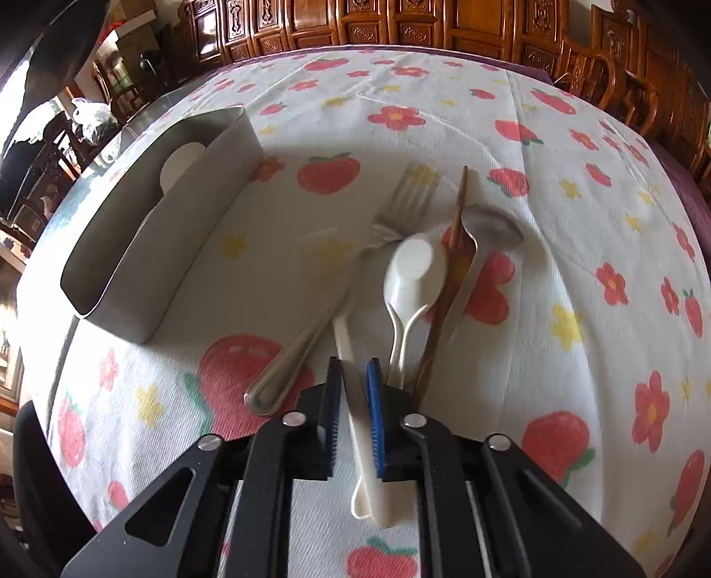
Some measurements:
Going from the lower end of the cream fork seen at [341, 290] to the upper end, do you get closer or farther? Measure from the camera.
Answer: Farther.
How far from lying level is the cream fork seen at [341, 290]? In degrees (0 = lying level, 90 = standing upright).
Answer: 0°.
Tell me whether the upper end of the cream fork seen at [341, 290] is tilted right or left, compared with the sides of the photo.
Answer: Right.
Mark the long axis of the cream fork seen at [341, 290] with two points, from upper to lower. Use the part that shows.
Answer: [433, 168] and [253, 413]
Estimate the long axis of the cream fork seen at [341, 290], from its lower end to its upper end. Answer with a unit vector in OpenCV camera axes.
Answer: x=0.55, y=-0.77, z=0.33
